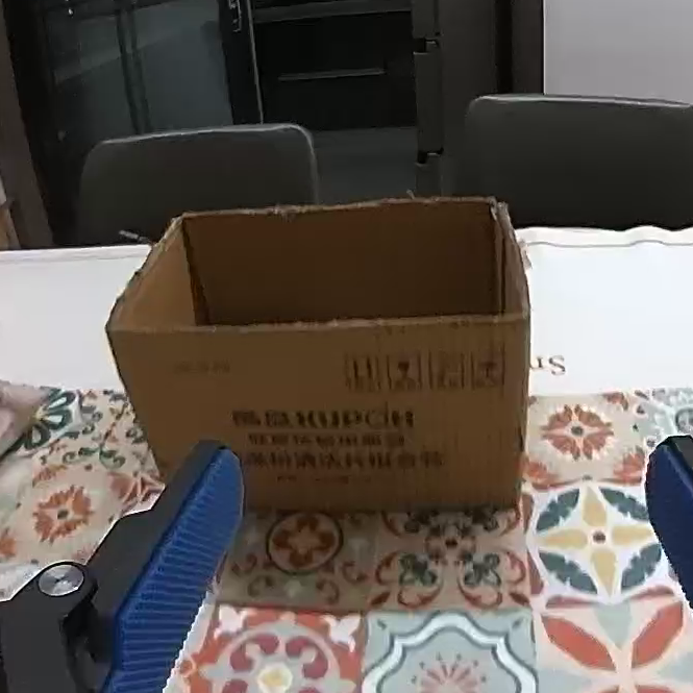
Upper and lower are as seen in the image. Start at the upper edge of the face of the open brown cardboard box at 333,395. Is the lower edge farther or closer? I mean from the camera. farther
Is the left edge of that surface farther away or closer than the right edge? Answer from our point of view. farther away
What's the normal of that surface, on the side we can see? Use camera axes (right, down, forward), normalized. x=-0.11, y=0.61, z=-0.79
